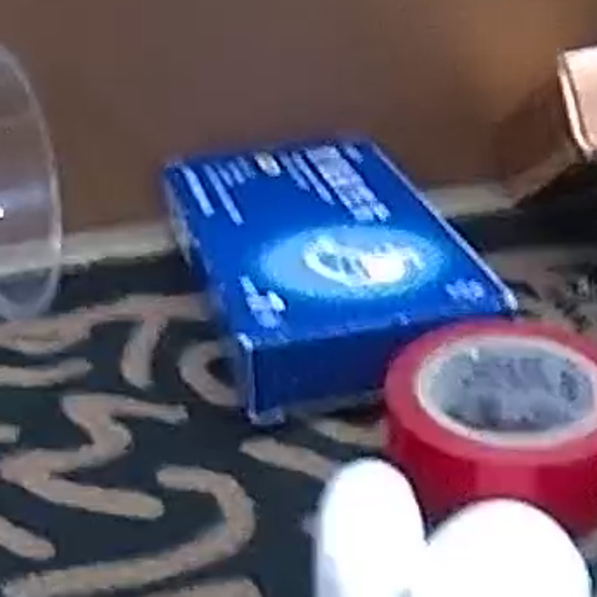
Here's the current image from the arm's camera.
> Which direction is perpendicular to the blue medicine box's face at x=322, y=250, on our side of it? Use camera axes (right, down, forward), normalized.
[-0.05, -0.90, -0.43]
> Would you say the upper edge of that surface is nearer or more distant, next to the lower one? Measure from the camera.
More distant.
